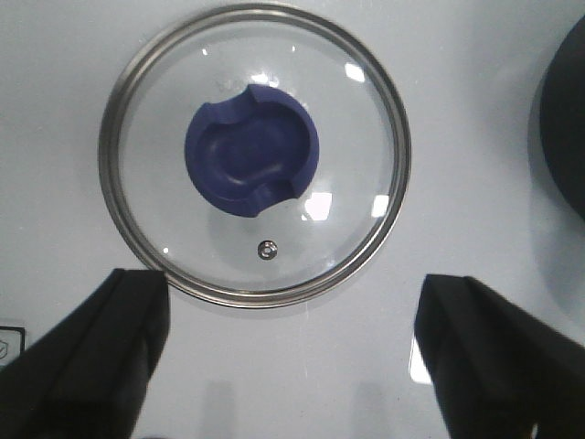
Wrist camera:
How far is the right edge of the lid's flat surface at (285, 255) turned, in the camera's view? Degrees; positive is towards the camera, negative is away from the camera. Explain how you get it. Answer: Normal (right, down, forward): x=0.01, y=0.06, z=-1.00
Result: 0
